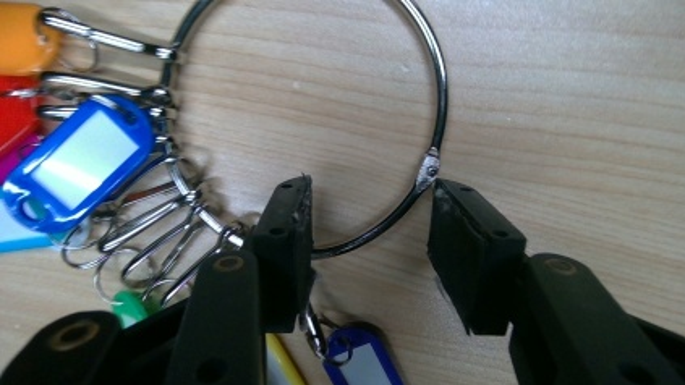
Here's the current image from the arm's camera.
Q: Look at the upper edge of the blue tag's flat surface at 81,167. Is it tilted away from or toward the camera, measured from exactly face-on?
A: Toward.
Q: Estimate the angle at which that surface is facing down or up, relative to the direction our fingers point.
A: Up by 7 degrees.
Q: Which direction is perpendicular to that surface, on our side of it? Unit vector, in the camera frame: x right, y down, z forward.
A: (0.08, 0.18, -0.98)
